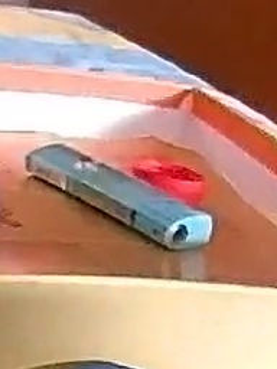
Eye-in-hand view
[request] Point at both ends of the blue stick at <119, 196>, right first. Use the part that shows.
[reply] <207, 245> and <28, 152>
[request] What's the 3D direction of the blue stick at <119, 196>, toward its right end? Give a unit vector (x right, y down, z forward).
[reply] x=0.70, y=0.35, z=-0.63
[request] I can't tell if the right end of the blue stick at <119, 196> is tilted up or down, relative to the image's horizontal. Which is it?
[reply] Down.
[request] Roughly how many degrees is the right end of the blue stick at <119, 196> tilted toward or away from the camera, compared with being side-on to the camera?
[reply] Toward the camera by 40°.
